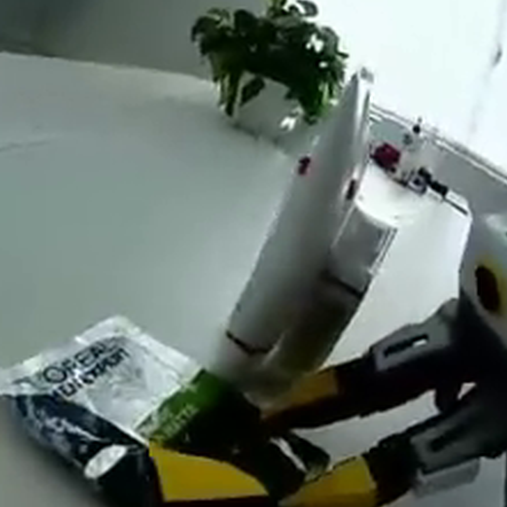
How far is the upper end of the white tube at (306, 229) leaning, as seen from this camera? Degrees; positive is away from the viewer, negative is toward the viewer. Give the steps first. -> Ends: upper (369, 72); lower (225, 377)
Axis, lower to upper (right, down, forward): [0.40, -0.82, -0.40]
Result: -21
